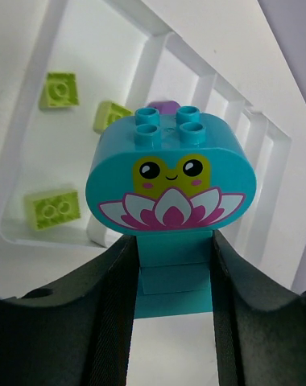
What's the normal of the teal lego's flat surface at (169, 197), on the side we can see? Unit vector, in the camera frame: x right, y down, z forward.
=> x=0.04, y=0.60, z=-0.80
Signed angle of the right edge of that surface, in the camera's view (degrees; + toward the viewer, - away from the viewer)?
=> -6
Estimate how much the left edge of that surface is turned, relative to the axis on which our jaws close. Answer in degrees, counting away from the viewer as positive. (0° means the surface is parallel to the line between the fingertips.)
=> -8
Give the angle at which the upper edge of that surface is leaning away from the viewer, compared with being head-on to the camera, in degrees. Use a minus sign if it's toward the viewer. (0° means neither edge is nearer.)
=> -37
